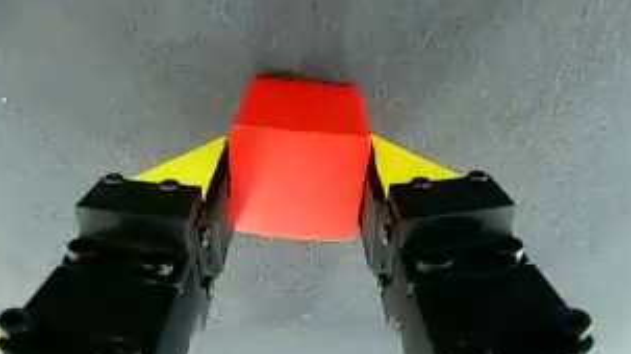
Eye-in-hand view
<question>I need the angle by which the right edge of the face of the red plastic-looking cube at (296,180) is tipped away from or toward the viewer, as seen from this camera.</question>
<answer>6° toward</answer>
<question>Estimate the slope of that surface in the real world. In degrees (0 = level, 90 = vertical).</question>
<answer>1°</answer>
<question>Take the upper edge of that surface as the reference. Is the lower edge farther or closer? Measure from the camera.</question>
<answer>Farther</answer>
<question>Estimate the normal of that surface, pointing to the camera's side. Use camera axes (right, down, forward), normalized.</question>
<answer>(-0.05, 0.54, -0.84)</answer>
